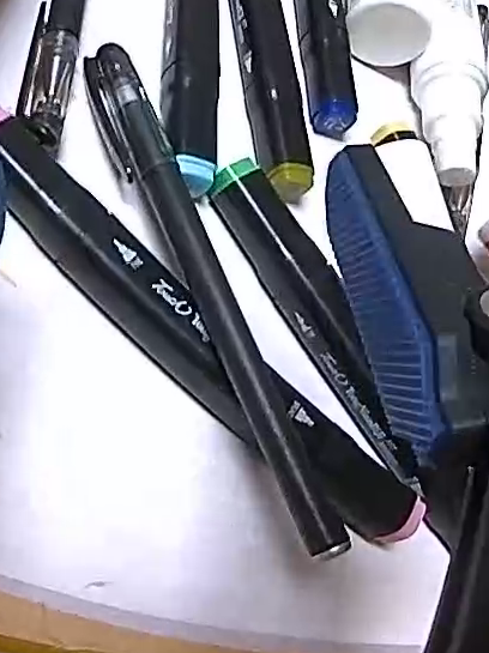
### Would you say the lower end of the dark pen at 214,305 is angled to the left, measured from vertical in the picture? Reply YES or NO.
NO

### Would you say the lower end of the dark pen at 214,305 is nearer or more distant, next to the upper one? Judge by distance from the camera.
Nearer.

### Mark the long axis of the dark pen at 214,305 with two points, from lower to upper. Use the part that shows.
337,554 and 98,47

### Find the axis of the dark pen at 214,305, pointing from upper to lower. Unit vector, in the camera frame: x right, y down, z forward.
x=0.41, y=0.86, z=-0.29

